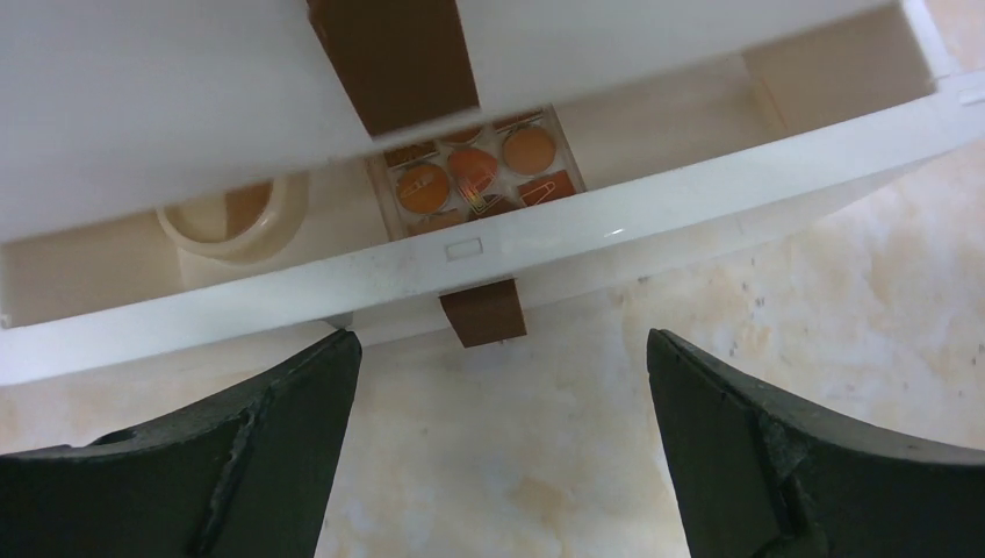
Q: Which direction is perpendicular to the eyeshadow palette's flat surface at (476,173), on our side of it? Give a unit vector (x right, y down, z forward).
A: (-0.01, -0.12, -0.99)
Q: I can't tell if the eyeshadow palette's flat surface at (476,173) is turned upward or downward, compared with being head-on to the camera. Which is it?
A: Up.
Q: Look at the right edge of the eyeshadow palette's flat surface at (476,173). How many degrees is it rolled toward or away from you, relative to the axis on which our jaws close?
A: 0 deg.
